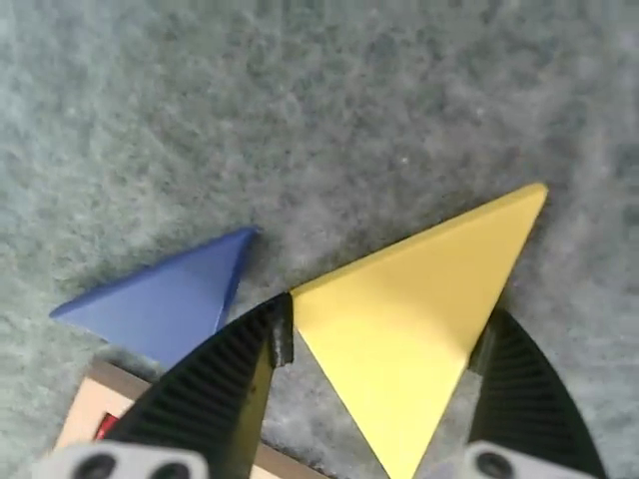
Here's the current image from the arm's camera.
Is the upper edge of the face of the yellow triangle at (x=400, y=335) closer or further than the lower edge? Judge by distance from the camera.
closer
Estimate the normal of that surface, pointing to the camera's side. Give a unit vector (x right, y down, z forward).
x=-0.12, y=0.41, z=-0.90
